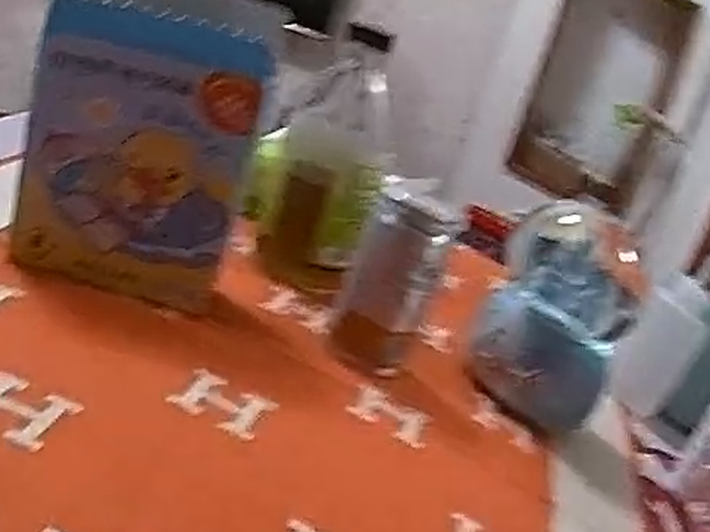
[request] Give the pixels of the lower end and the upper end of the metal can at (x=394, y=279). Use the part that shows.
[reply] (x=363, y=368) and (x=423, y=190)
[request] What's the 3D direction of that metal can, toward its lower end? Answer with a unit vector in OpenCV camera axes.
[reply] [-0.33, 0.92, 0.23]
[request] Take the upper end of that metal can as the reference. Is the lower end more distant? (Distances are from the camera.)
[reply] Yes
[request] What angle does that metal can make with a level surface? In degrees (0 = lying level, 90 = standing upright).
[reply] 86°
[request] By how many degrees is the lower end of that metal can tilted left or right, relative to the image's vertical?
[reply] 19° left
